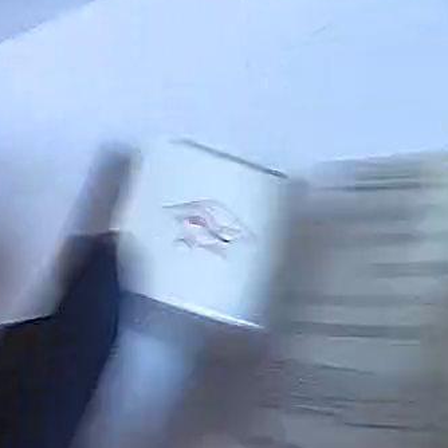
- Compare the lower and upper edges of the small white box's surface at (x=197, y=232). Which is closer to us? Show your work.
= Normal (right, down, forward): x=0.15, y=-0.25, z=-0.96
Result: Lower
